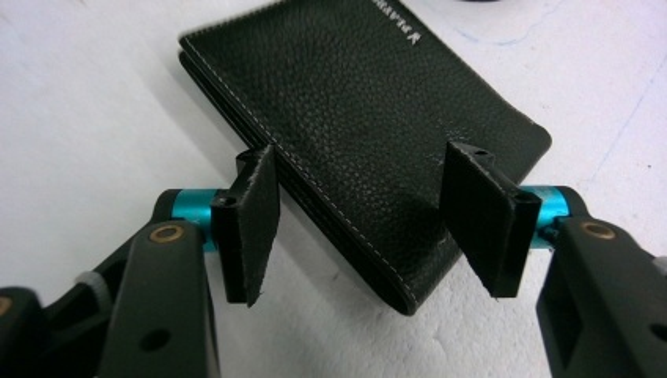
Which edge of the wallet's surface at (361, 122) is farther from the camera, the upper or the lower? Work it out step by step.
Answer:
Normal (right, down, forward): [0.27, -0.39, -0.88]
Result: Upper
